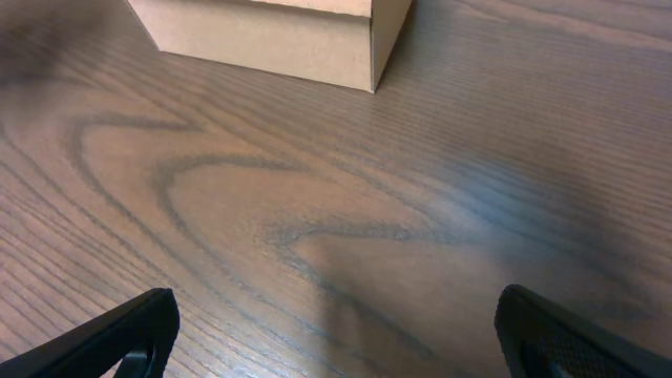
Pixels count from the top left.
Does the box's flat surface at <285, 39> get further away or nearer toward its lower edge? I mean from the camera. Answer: Further away
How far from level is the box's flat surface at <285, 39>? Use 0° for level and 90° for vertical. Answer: 88 deg
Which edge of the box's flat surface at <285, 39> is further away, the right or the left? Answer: The left edge
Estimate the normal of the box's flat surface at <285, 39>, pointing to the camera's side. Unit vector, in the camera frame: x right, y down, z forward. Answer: x=-0.34, y=0.86, z=-0.38
